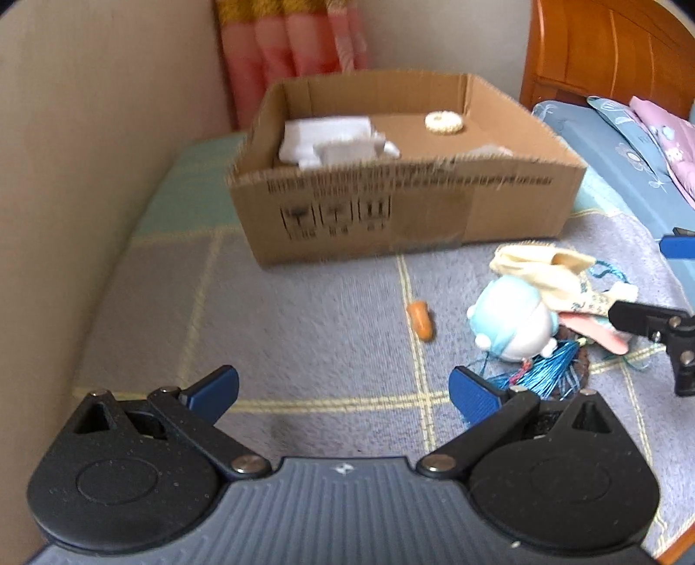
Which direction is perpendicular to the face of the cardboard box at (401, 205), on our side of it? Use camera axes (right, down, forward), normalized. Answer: [0.09, 0.77, -0.63]
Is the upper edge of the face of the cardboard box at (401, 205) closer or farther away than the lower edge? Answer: closer
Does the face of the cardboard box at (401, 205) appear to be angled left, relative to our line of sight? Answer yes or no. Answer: no
